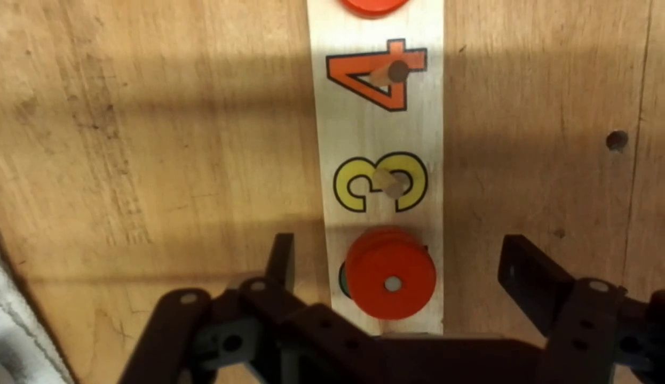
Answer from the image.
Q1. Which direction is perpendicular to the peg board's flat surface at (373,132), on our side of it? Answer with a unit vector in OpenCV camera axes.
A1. [0.01, 0.25, -0.97]

